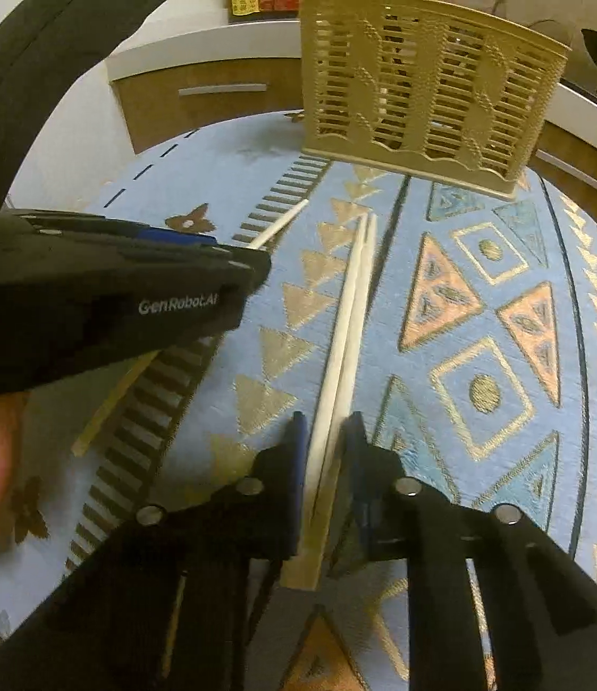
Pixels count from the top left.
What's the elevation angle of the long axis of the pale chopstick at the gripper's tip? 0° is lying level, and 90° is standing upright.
1 degree.
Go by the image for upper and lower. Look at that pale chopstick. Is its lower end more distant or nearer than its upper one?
Nearer.
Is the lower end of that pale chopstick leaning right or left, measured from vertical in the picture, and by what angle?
10 degrees left.
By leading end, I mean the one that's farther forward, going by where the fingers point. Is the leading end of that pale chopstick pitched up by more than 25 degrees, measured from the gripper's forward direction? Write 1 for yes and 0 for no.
1
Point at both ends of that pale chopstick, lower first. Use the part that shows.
(304, 590) and (374, 214)
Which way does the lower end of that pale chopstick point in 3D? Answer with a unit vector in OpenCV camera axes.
(-0.23, 0.84, -0.49)
